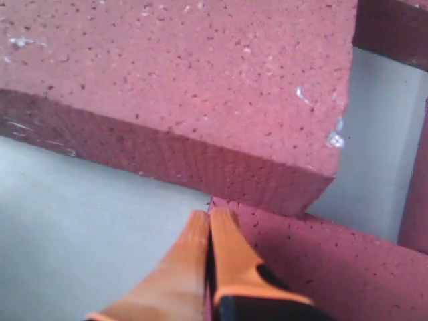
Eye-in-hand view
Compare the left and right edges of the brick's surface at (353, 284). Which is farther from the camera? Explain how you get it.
Normal (right, down, forward): [0.08, -0.12, -0.99]
Result: The right edge.
